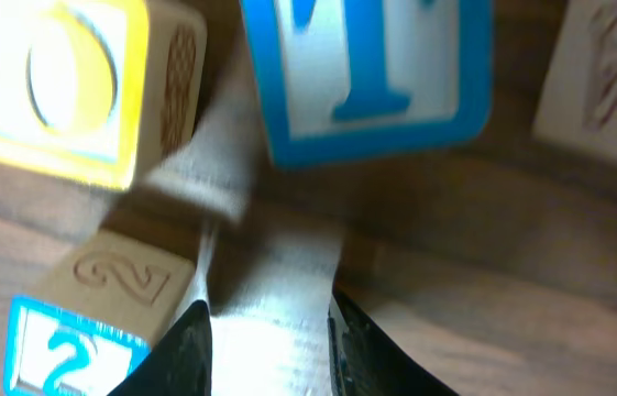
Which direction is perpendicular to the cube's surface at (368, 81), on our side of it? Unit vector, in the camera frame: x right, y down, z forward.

(0.00, 0.33, -0.94)

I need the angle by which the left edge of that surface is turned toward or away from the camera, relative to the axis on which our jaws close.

7 degrees away.

